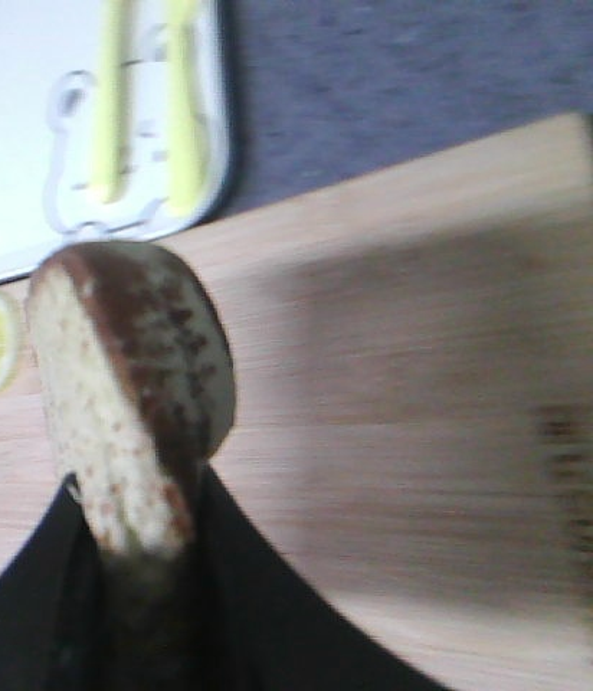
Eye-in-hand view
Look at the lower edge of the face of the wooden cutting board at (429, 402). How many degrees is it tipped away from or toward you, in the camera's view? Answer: 4 degrees toward
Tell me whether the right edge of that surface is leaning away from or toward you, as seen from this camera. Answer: toward
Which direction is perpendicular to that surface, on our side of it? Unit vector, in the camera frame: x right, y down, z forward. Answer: [-0.50, -0.13, -0.86]
